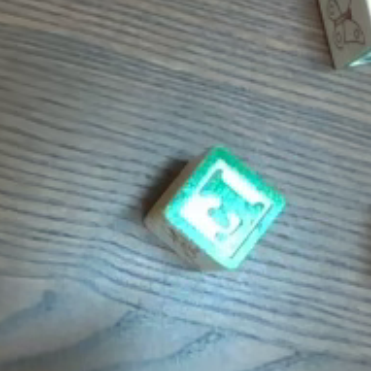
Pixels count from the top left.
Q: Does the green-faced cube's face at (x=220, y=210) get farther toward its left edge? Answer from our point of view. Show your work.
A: Normal (right, down, forward): [0.22, -0.19, -0.96]
Result: no
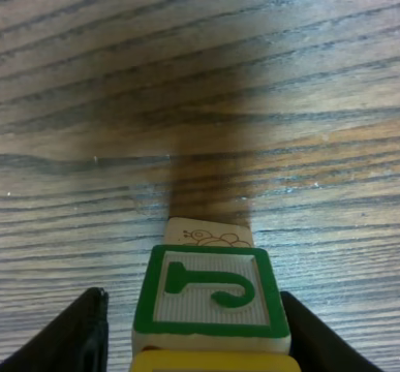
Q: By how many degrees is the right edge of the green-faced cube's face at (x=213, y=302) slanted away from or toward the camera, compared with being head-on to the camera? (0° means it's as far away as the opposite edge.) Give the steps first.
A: Normal (right, down, forward): [0.02, -0.91, -0.42]
Result: 4° away
